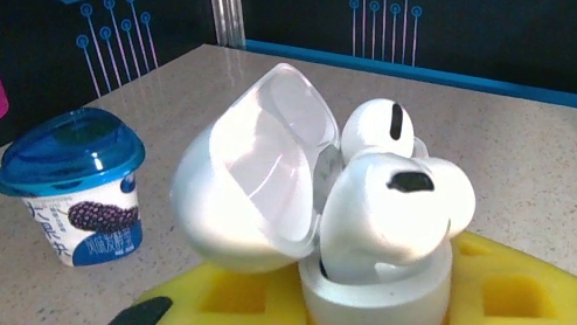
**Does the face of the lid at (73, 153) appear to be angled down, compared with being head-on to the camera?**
no

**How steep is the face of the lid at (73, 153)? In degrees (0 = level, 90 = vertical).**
13°

